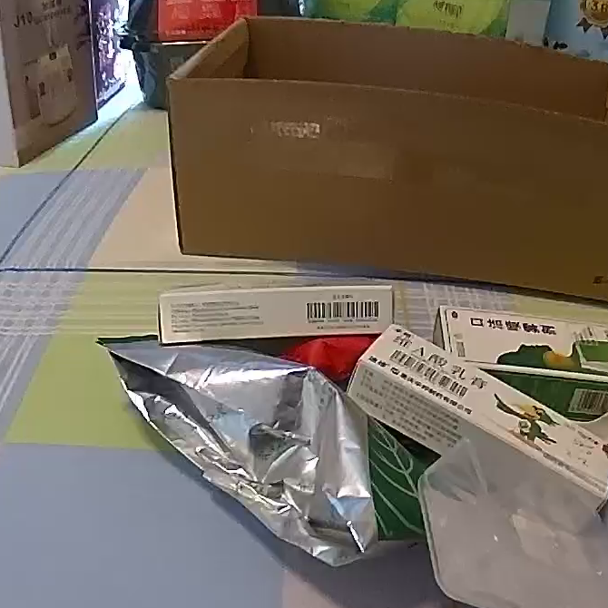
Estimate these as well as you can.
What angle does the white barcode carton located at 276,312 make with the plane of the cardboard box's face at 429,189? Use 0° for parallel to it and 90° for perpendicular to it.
14 degrees
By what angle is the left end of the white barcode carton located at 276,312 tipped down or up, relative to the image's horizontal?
2 degrees down
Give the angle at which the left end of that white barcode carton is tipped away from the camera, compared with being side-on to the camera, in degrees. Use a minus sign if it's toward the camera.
-4
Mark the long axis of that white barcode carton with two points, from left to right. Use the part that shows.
158,318 and 393,310
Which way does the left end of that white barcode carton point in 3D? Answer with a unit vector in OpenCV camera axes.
(-0.99, 0.03, -0.11)
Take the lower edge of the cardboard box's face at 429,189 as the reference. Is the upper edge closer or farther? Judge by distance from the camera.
closer
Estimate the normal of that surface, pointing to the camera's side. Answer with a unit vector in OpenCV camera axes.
(-0.13, 0.58, -0.81)
